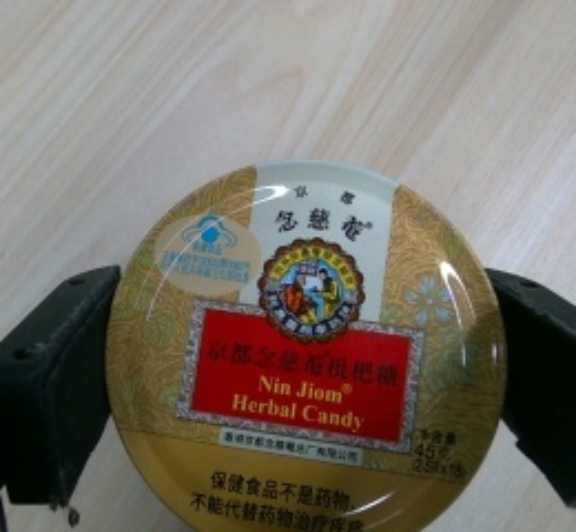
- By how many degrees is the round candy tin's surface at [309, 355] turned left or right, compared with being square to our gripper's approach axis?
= 3 deg left
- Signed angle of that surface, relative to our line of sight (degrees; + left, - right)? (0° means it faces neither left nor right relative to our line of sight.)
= -4
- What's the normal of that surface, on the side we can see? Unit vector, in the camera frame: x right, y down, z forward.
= [0.03, -0.07, -1.00]
